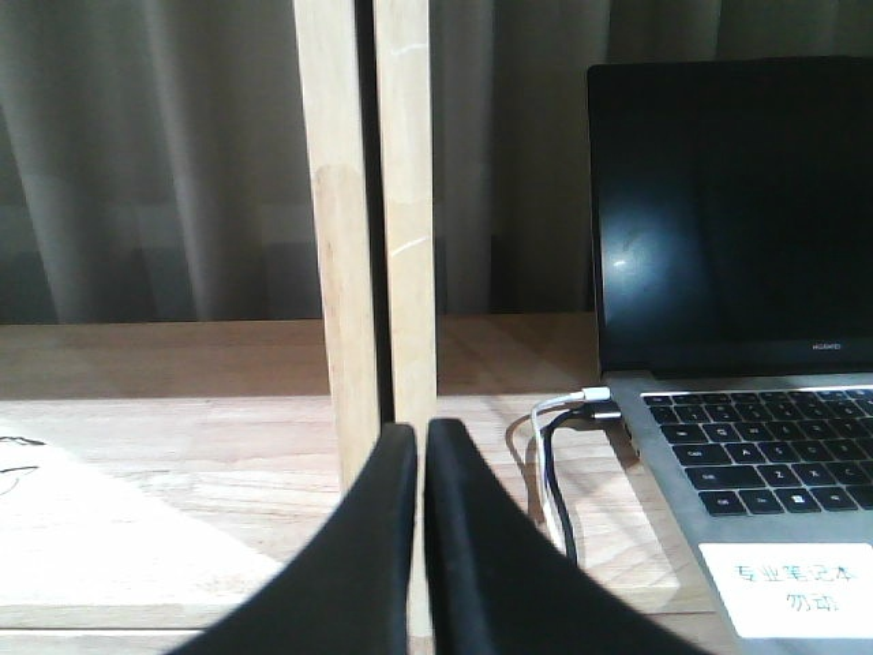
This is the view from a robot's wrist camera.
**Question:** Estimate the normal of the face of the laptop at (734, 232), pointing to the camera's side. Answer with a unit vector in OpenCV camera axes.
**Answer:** x=0.03, y=0.01, z=-1.00

